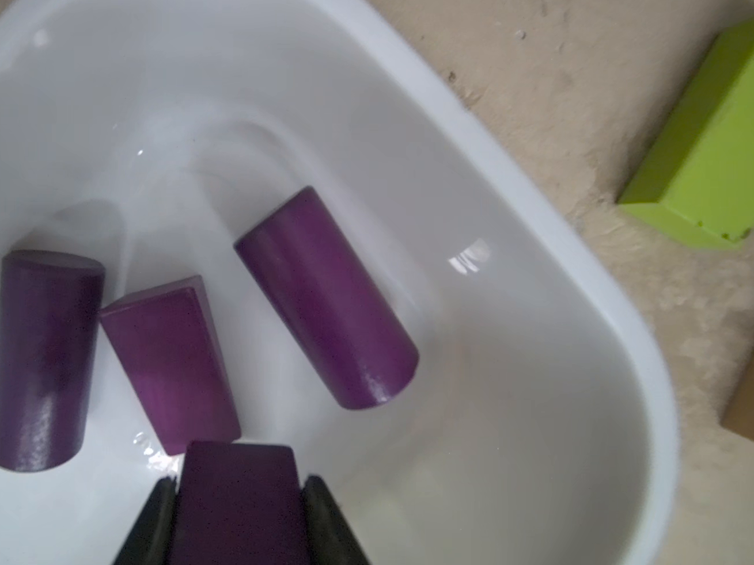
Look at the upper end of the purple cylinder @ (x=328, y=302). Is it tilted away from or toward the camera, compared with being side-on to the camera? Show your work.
Ends: upper (x=271, y=212); lower (x=390, y=400)
Axis, lower to upper (right, down, forward): (-0.51, -0.81, -0.29)
Result: toward the camera
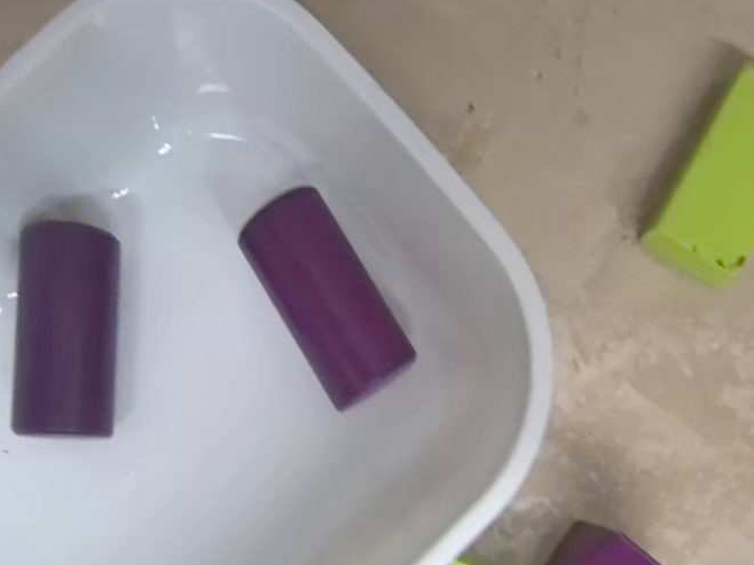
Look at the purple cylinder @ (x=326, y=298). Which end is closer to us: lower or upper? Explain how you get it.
Ends: lower (x=377, y=390); upper (x=272, y=201)
Axis, upper to lower (right, down, forward): (0.51, 0.85, -0.17)
Result: the lower end
